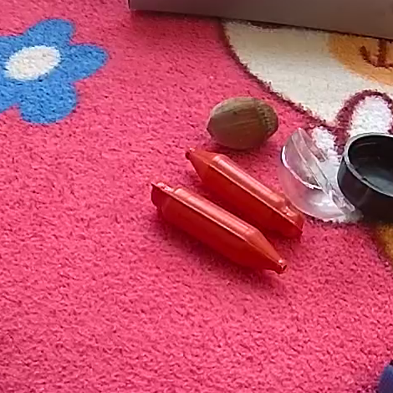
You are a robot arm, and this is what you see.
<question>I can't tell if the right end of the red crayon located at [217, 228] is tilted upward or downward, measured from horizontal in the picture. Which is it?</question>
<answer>down</answer>
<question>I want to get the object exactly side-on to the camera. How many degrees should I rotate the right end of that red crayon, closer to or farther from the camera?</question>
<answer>turn it farther from the camera by 18 degrees</answer>
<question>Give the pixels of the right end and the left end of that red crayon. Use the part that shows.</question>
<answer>[285, 268] and [150, 188]</answer>
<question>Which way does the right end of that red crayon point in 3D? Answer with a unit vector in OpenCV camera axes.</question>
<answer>(0.80, 0.47, -0.36)</answer>
